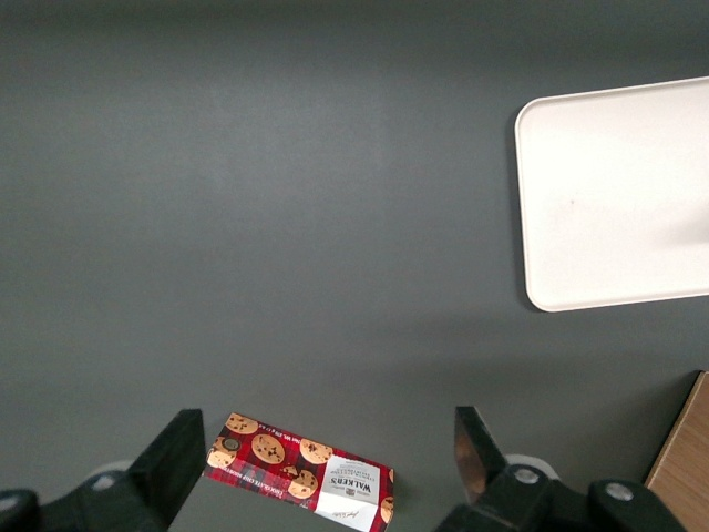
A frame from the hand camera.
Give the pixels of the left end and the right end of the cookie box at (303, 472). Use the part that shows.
(213, 441) and (395, 504)
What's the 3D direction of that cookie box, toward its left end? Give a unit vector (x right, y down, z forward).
x=-0.94, y=-0.33, z=0.02
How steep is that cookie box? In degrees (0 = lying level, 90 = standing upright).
1°
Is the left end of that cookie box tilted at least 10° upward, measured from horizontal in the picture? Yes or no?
Yes
